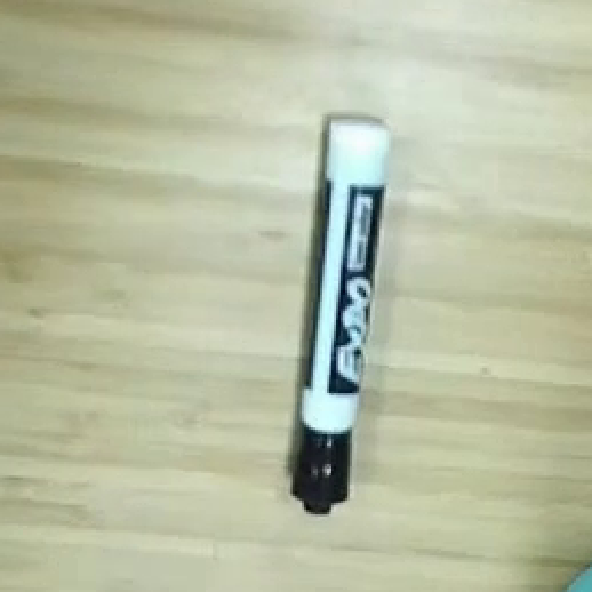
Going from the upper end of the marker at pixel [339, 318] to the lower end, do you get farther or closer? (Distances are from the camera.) Farther
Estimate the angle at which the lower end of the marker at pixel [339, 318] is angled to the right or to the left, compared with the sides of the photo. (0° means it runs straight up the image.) 7 degrees to the left
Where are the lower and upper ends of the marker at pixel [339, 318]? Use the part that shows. [316, 513] and [362, 118]
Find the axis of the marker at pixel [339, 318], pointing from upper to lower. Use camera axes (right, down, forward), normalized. x=-0.10, y=0.96, z=0.27
